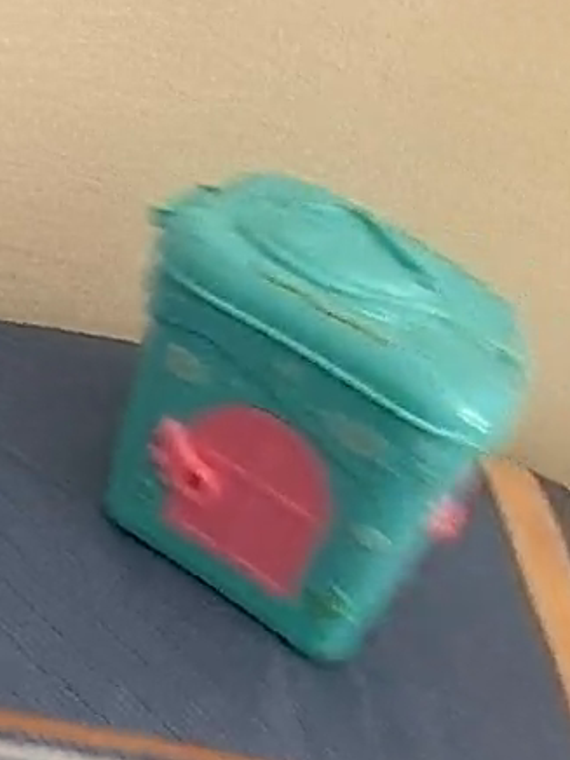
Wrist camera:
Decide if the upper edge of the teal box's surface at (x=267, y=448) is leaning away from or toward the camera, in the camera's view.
toward the camera
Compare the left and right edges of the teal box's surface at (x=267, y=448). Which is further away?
the left edge
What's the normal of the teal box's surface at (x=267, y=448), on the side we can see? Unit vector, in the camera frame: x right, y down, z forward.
(-0.36, 0.40, -0.84)
